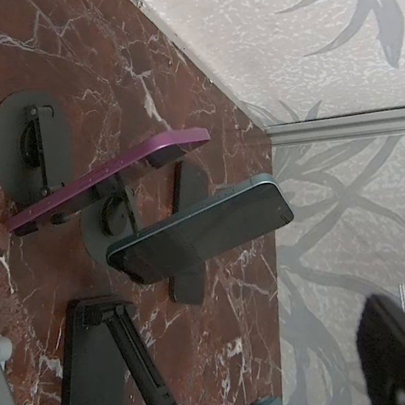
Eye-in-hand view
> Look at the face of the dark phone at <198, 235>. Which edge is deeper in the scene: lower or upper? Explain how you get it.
Normal (right, down, forward): x=0.22, y=0.82, z=-0.53
Result: The lower edge.
